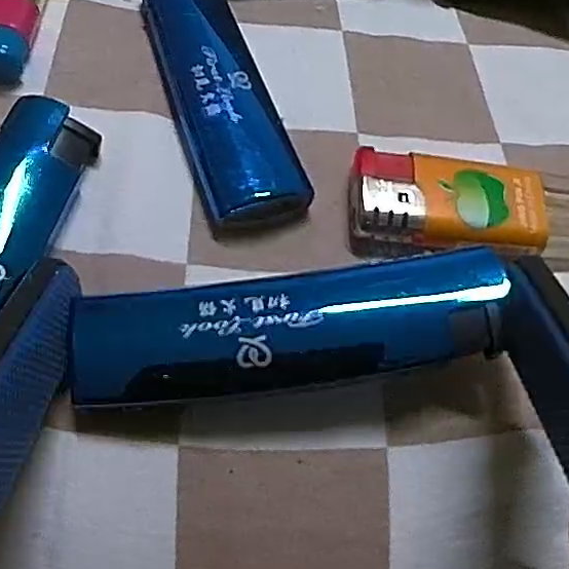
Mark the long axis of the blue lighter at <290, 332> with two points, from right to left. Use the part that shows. <510, 282> and <67, 362>
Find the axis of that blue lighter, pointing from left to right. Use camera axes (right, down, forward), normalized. x=0.98, y=-0.17, z=0.06
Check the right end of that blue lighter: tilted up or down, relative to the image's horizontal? up
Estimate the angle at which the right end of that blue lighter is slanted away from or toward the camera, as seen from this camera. away by 4 degrees
